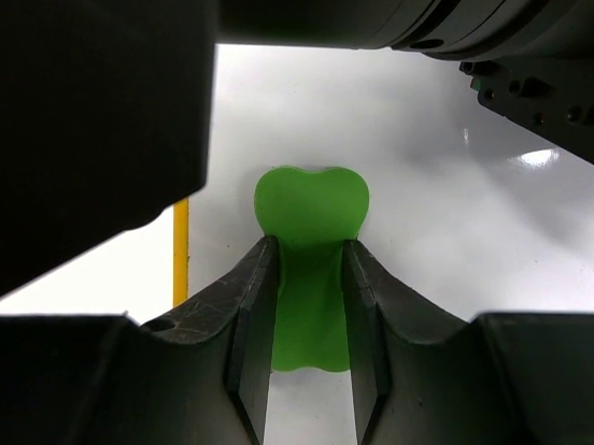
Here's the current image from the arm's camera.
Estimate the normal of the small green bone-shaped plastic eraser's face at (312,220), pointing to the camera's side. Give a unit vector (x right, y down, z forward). (0.07, 0.08, -0.99)
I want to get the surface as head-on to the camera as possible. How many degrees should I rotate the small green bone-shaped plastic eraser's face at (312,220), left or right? turn it left by 6°
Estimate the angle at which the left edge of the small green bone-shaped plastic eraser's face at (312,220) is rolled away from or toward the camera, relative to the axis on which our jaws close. toward by 6°
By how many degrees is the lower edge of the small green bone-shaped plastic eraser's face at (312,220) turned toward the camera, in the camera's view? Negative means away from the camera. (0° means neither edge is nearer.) -5
